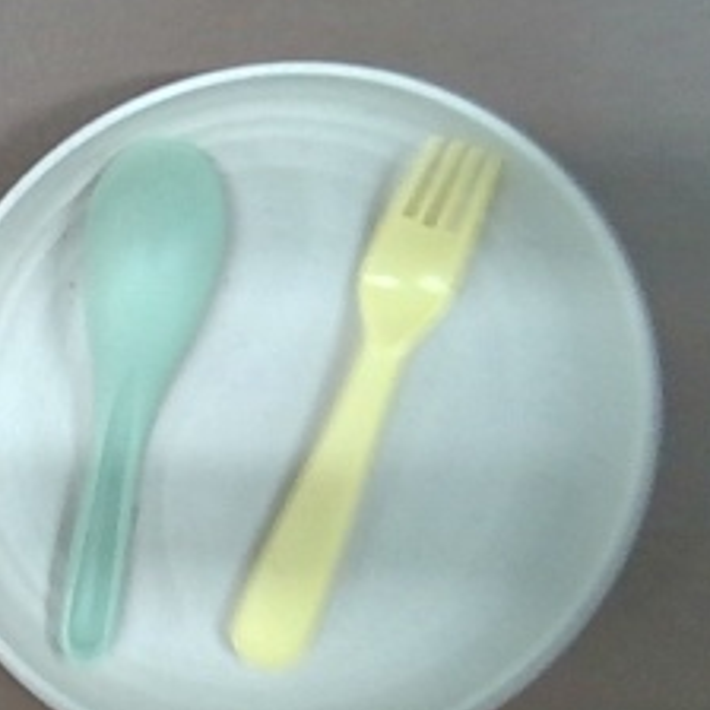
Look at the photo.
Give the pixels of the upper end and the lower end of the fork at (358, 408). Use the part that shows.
(462, 141) and (257, 666)
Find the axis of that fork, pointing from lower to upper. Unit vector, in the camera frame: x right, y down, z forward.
[0.34, -0.93, -0.12]
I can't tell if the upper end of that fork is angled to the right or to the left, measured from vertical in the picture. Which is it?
To the right.
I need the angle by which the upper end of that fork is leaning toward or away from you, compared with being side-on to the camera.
Toward me by 9 degrees.
